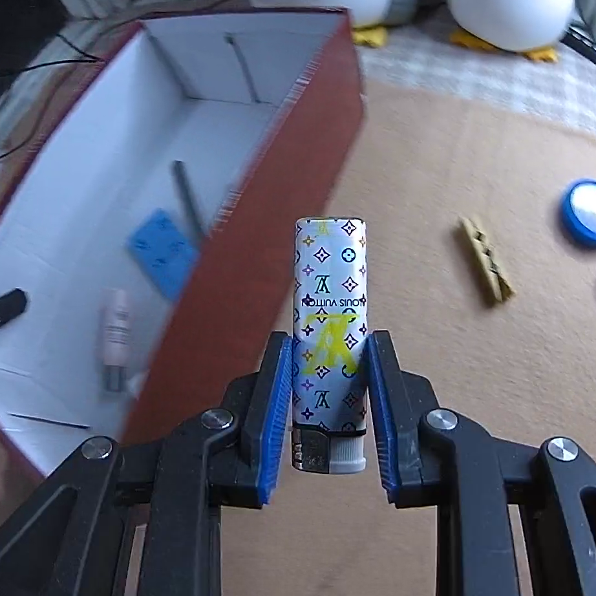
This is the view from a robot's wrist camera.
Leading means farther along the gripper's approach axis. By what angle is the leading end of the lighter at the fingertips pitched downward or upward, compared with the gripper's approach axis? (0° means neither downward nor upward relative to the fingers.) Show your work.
Ends: upper (331,218); lower (328,473)
Axis, lower to upper (right, down, forward): (0.03, -0.99, 0.11)
Fingers: (0.07, -0.39, 0.92)
Result: 60° up
